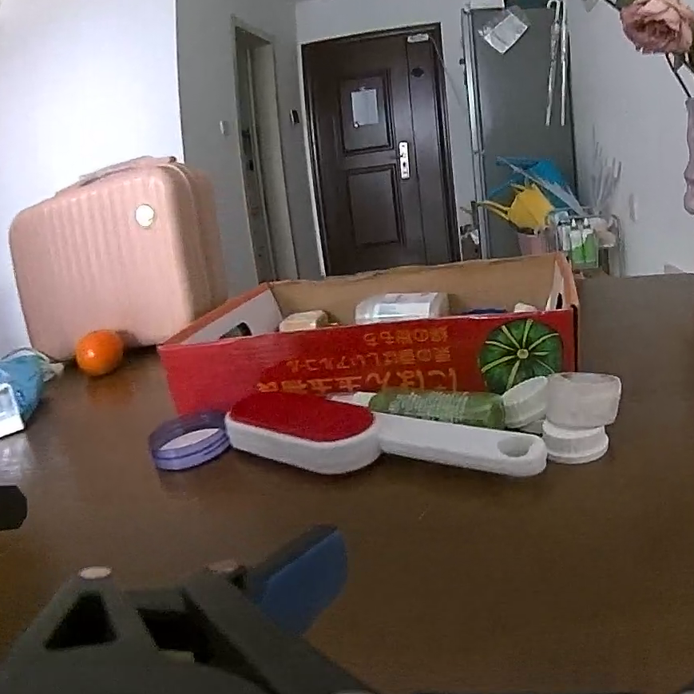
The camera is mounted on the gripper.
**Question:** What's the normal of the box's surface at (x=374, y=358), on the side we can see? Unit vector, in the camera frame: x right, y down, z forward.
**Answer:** x=-0.28, y=0.33, z=-0.90

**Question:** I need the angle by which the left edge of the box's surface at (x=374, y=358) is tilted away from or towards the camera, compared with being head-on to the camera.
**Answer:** away by 14°

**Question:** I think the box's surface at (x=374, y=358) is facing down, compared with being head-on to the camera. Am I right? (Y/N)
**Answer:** Y

